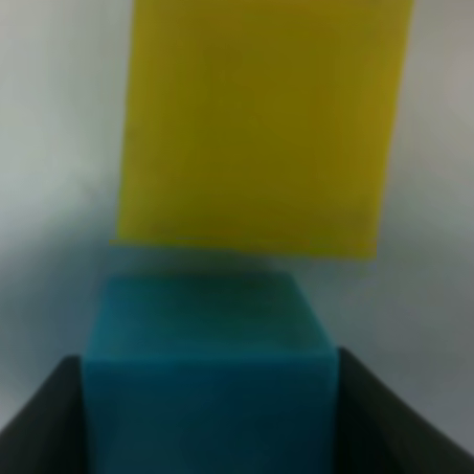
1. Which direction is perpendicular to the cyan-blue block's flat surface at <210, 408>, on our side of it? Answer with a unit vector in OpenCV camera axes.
x=0.13, y=0.24, z=-0.96
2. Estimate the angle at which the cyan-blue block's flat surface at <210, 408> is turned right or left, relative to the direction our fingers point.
1° right
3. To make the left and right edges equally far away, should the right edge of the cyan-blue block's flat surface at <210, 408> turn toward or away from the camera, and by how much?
turn it 6° toward the camera
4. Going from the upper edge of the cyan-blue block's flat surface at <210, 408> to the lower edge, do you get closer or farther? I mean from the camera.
farther
